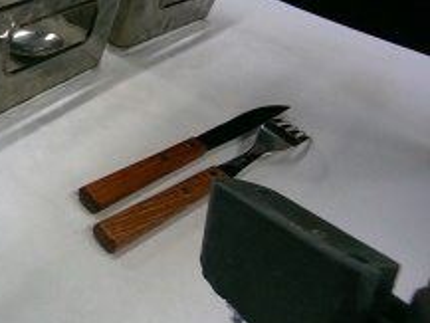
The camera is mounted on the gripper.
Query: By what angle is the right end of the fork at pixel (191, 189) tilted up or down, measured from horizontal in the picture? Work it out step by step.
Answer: Ends: right (298, 126); left (99, 243)
Result: Up by 30°
